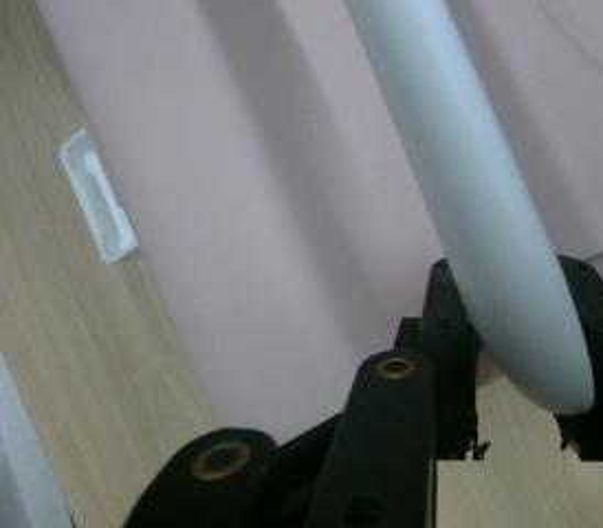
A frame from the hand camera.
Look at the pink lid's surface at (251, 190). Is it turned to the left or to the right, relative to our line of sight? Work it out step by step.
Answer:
Normal (right, down, forward): (-0.25, -0.09, -0.96)
Result: To the left
